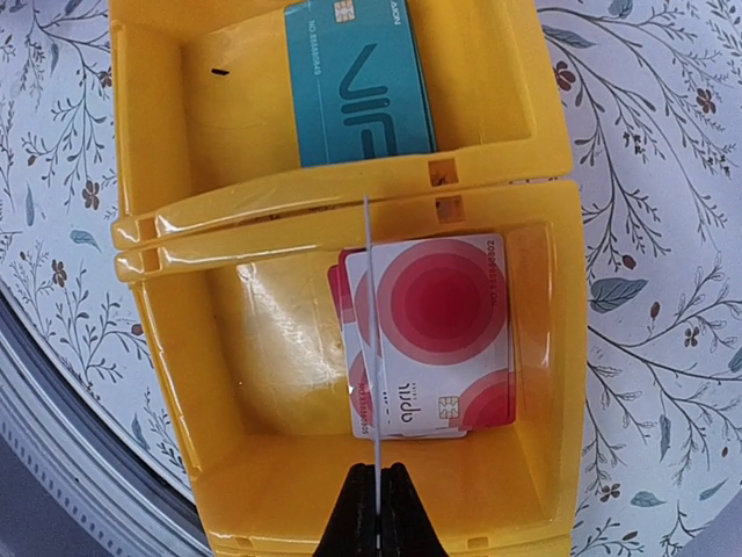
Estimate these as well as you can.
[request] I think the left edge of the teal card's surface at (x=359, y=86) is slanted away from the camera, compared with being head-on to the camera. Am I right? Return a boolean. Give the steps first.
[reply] Normal (right, down, forward): [-0.15, 0.18, -0.97]
Result: True
